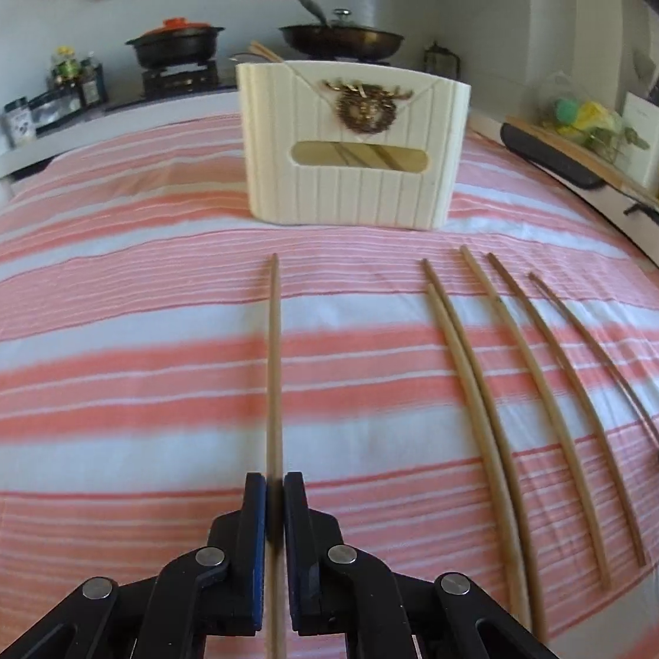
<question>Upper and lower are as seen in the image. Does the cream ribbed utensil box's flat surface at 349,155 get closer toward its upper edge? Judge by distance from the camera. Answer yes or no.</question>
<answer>Yes</answer>
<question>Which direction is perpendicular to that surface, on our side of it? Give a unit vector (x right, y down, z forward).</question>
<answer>[0.06, 0.69, -0.72]</answer>
